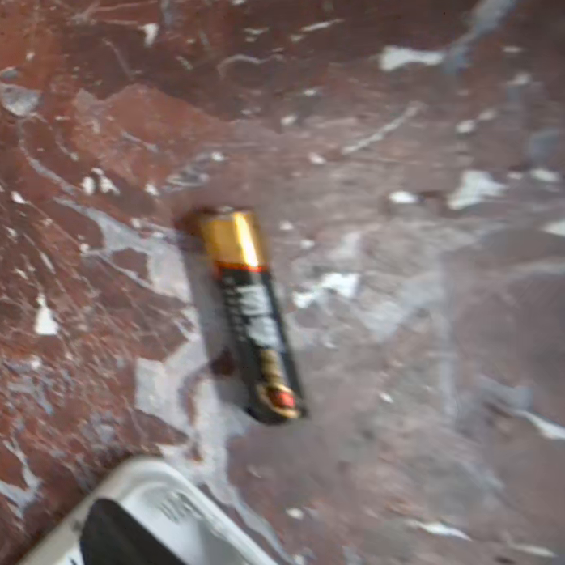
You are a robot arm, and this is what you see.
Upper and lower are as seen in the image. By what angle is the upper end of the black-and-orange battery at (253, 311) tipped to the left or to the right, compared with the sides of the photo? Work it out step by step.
Ends: upper (225, 208); lower (283, 423)
Result: 15 degrees left

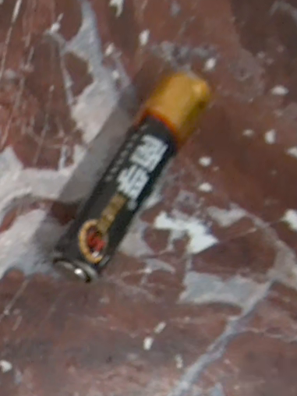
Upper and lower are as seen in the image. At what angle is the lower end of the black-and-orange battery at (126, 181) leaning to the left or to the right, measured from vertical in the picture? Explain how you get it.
Ends: lower (68, 273); upper (193, 74)
Result: 32 degrees left

